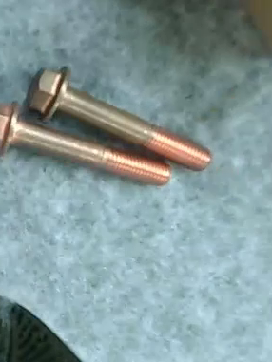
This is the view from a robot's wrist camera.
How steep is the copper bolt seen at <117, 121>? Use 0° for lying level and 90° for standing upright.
6 deg.

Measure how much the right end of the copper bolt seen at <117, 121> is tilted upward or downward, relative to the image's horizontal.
Downward by 25 deg.

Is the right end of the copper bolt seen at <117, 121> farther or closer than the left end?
Farther.

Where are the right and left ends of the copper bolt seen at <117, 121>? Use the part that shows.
<208, 163> and <32, 82>

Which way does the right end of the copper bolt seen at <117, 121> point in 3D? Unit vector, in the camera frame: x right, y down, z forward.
x=0.80, y=0.37, z=0.48

